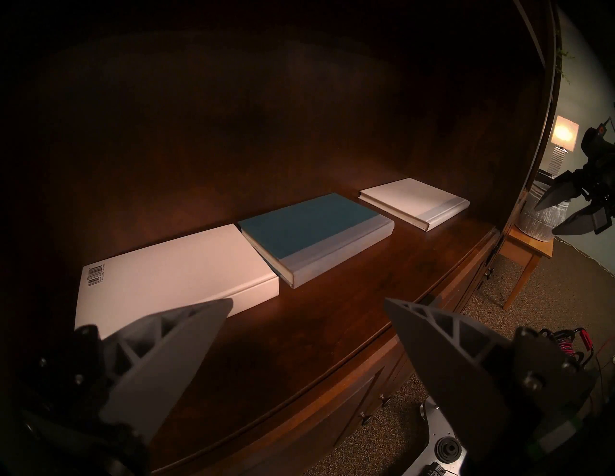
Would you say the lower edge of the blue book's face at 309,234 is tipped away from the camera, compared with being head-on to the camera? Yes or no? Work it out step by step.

Normal (right, down, forward): [0.06, -0.83, -0.56]
Result: no

